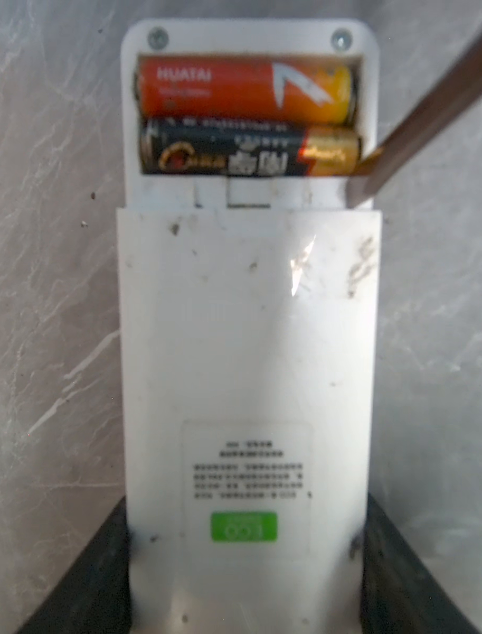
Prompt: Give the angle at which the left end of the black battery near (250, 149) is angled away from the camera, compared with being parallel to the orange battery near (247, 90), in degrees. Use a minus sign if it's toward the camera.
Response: 0

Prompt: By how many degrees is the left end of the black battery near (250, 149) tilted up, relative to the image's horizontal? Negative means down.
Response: 3

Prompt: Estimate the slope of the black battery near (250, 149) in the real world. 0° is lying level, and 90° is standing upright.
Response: 26 deg

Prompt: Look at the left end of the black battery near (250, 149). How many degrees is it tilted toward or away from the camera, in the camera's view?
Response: 1 deg away from the camera

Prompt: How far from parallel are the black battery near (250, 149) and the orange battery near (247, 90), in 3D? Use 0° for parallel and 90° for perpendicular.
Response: 2 deg

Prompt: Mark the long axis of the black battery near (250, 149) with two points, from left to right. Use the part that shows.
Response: (140, 144) and (360, 155)

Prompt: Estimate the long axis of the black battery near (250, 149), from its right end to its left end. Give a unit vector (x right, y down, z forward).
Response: x=-1.00, y=-0.04, z=0.02

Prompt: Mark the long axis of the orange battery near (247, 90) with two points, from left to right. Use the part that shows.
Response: (135, 81) and (355, 98)

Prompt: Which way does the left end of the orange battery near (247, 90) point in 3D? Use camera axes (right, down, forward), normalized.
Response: x=-1.00, y=-0.07, z=0.01

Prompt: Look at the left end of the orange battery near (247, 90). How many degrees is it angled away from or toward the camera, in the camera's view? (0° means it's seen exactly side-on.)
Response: 2 deg away from the camera

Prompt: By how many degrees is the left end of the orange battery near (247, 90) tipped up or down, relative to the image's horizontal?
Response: 5 deg up

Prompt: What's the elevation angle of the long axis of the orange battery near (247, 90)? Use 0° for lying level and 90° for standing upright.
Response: 26 deg

